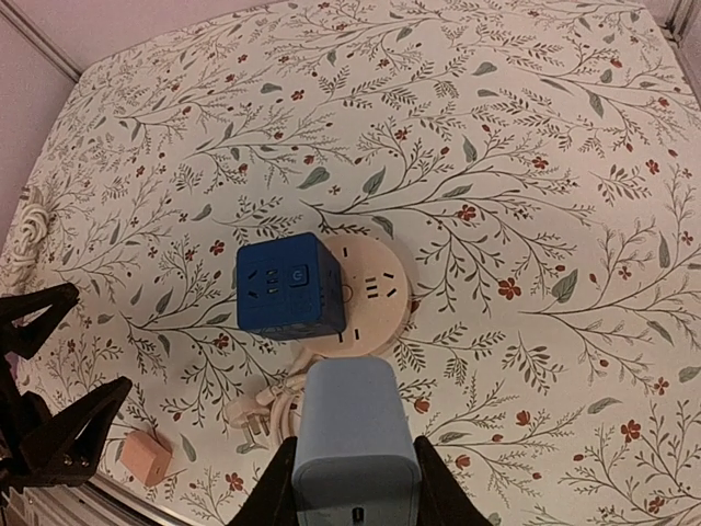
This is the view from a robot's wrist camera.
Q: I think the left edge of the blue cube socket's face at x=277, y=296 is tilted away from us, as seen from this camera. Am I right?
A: yes
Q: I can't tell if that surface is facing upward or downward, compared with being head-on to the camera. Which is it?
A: upward
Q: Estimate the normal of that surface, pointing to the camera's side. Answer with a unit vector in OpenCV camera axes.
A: [-0.24, -0.30, -0.92]
